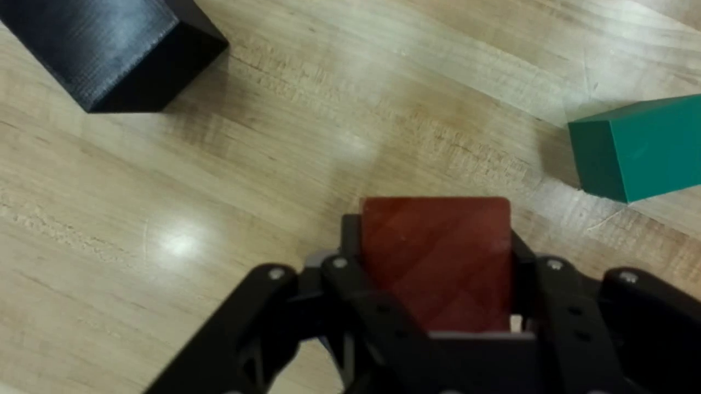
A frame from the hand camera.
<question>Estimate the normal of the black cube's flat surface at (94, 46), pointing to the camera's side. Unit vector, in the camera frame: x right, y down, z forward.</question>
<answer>x=-0.05, y=0.24, z=-0.97</answer>
